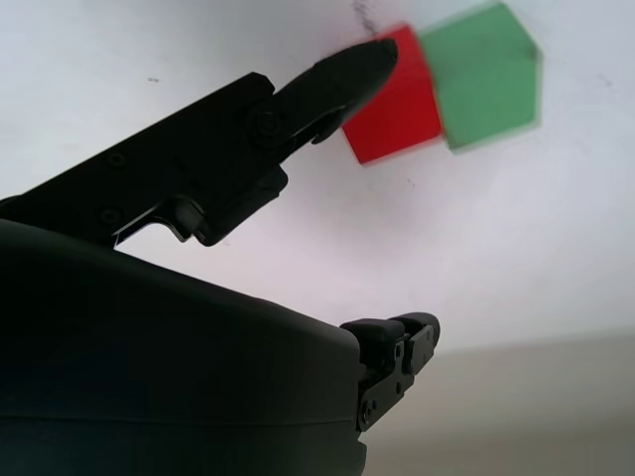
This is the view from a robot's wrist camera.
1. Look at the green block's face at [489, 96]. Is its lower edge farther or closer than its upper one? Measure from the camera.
farther
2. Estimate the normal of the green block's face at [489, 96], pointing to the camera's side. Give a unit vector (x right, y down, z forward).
(0.05, 0.81, -0.59)
